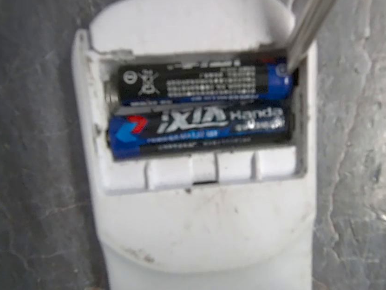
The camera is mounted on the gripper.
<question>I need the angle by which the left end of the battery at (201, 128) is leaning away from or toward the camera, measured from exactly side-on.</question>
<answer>toward by 2°</answer>
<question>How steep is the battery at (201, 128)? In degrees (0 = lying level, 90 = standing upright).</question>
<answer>6°</answer>
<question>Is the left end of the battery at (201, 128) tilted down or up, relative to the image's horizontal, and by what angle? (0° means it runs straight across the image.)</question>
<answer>down by 7°</answer>
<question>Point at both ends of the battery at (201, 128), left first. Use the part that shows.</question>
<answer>(108, 140) and (291, 117)</answer>
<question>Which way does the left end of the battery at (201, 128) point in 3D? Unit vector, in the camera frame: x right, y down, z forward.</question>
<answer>[-0.99, 0.12, 0.00]</answer>
